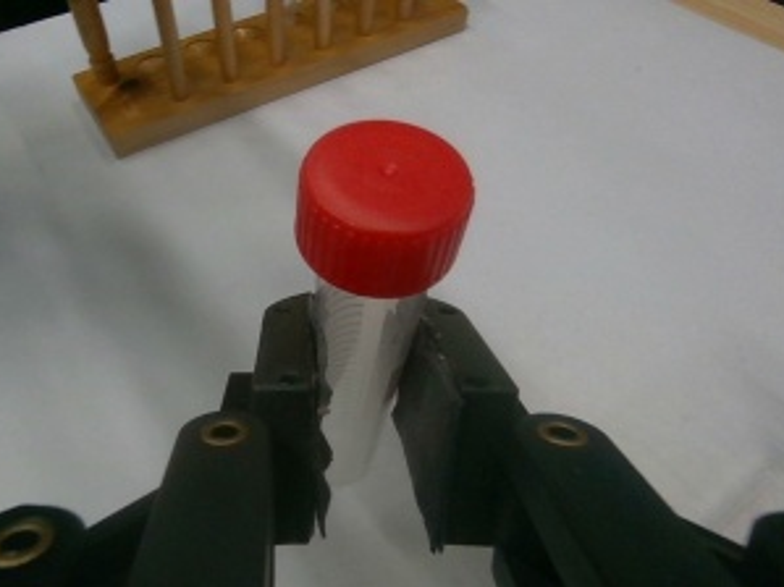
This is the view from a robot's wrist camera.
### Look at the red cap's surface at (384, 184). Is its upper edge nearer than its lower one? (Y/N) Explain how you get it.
Normal (right, down, forward): (0.13, -0.57, -0.81)
Result: N

